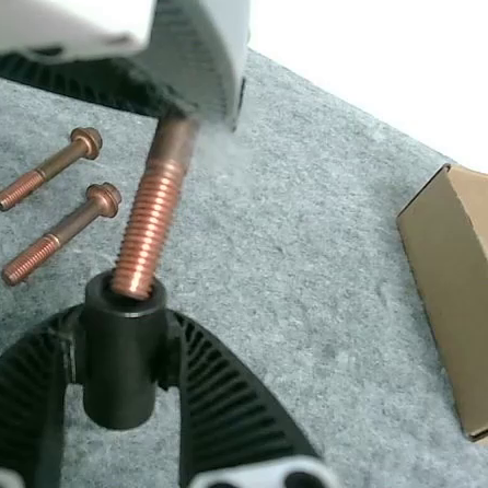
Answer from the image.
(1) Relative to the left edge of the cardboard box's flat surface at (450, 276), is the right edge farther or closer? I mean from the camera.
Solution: closer
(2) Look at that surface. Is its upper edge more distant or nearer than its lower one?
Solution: more distant
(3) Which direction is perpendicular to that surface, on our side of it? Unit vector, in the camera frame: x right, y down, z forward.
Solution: (-0.92, -0.25, -0.30)
